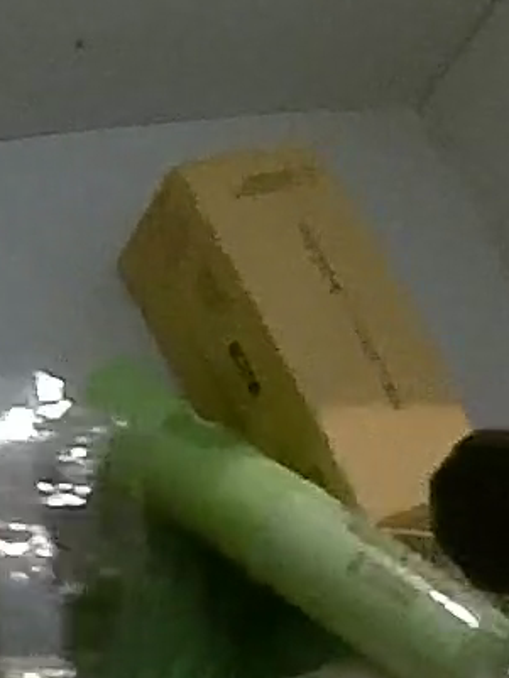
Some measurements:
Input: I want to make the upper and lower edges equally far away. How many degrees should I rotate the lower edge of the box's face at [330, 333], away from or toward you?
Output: Turn it away from me by 32°
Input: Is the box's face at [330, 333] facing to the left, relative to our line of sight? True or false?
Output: False
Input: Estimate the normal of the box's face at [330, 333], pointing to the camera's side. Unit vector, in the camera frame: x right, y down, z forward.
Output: x=0.35, y=-0.49, z=-0.80
